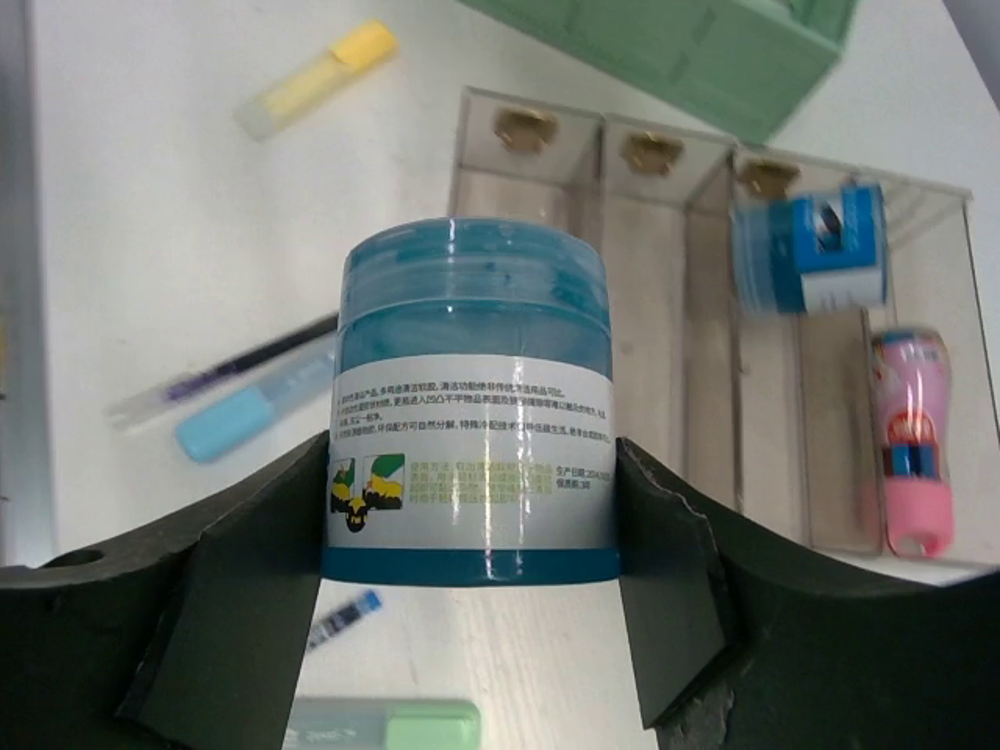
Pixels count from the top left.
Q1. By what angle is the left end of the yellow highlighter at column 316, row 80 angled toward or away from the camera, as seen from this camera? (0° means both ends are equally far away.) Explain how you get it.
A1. Ends: left column 244, row 130; right column 390, row 30
Axis, right to left (right, down, forward): (-0.70, 0.66, -0.28)
Result: Toward by 20 degrees

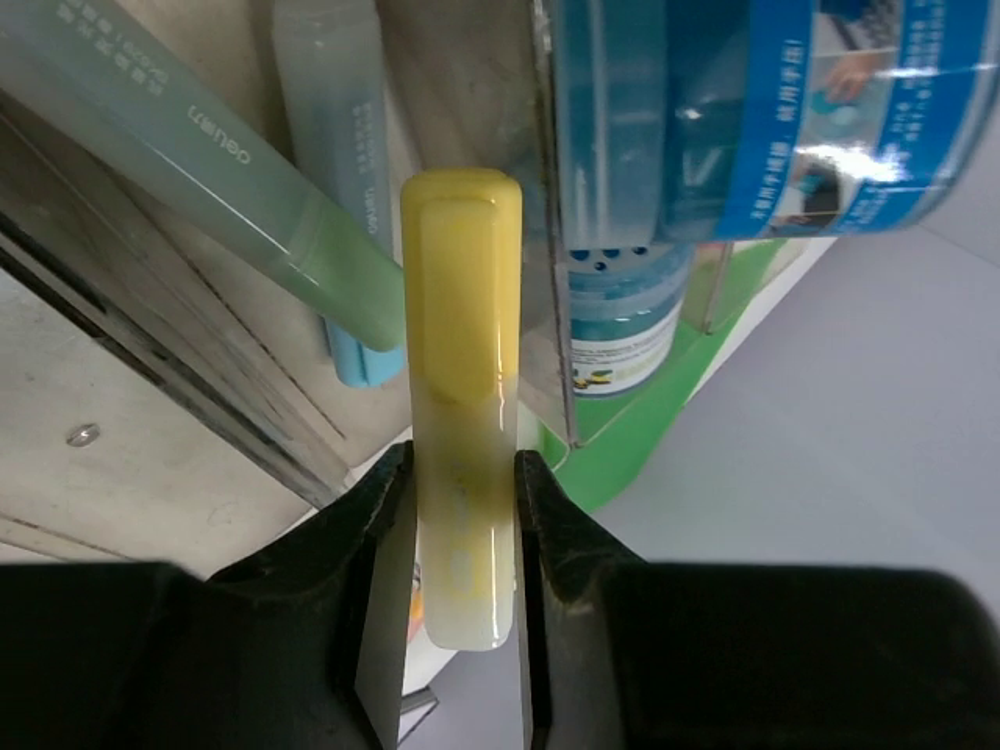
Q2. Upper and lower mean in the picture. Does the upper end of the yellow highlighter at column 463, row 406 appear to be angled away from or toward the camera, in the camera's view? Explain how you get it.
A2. Ends: upper column 464, row 169; lower column 463, row 649
Axis, lower to upper (right, down, forward): (0.03, -0.90, -0.43)
Result: Toward

